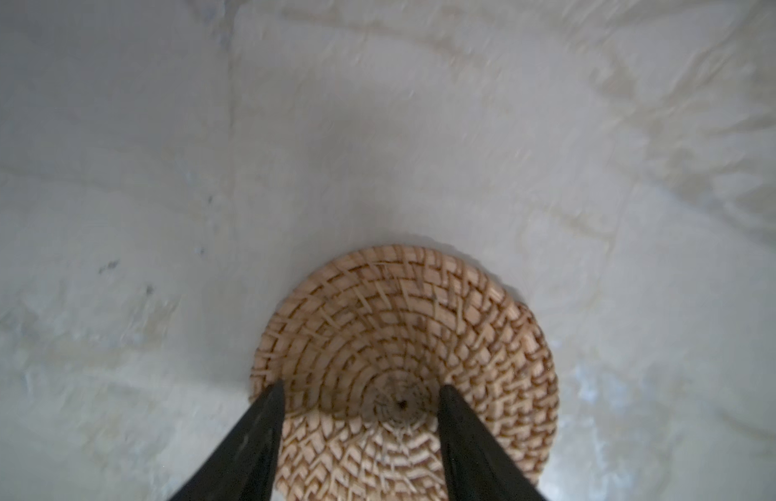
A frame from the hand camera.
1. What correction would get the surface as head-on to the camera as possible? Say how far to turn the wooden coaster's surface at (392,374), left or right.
Turn it 4 degrees left
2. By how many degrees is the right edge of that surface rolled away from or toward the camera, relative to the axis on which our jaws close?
2 degrees toward
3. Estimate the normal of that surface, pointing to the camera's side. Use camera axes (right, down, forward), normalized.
x=0.06, y=0.06, z=-1.00
